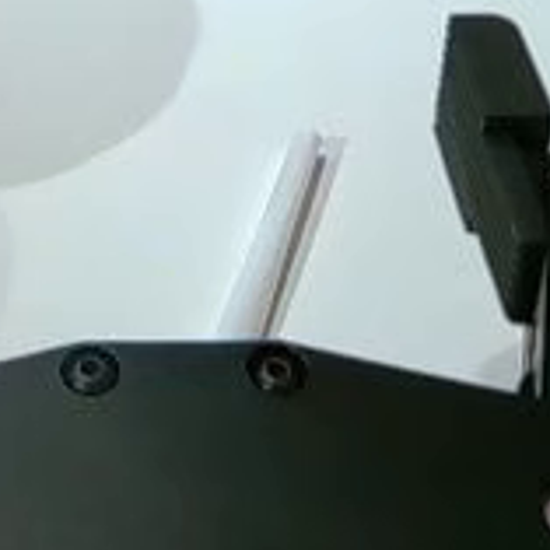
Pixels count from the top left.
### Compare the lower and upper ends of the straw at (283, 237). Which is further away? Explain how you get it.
Ends: upper (322, 131); lower (242, 346)
Axis, lower to upper (right, down, forward): (0.28, -0.70, 0.65)
Result: upper

